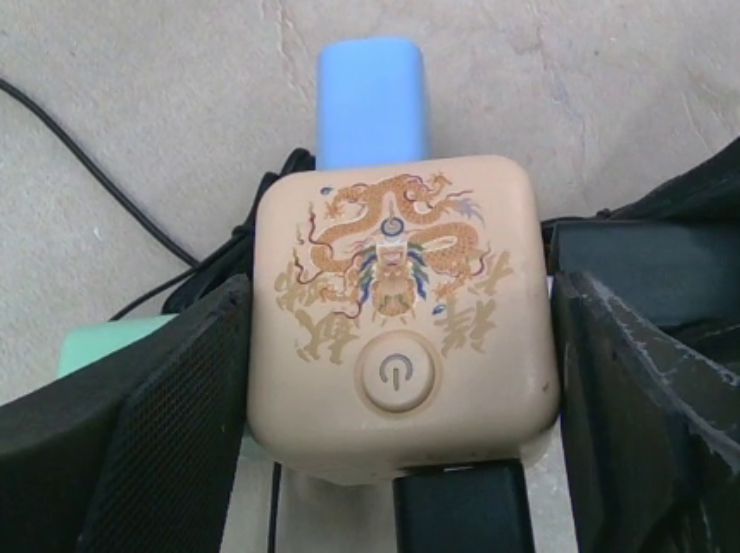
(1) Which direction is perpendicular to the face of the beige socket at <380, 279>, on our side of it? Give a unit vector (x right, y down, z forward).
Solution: [-0.15, -0.28, -0.95]
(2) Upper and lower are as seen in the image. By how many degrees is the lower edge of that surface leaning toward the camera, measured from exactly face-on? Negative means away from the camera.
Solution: 16
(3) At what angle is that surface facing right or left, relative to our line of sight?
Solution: Left by 8°
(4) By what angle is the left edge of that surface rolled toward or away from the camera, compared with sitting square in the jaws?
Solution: Away by 3°
